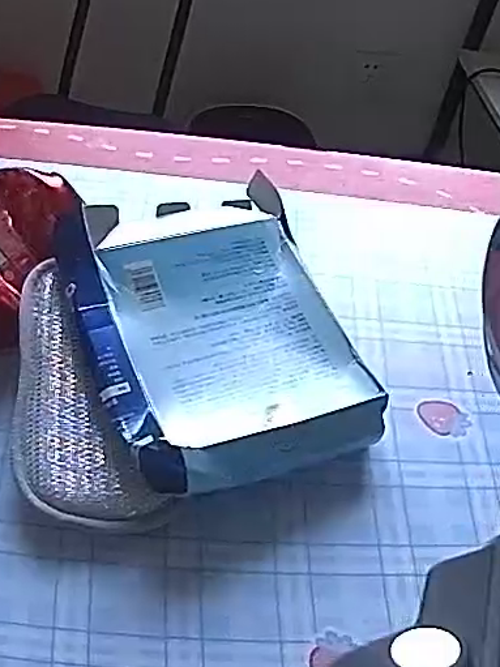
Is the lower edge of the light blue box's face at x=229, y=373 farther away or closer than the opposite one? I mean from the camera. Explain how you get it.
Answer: Normal (right, down, forward): [0.12, -0.66, -0.74]
Result: closer
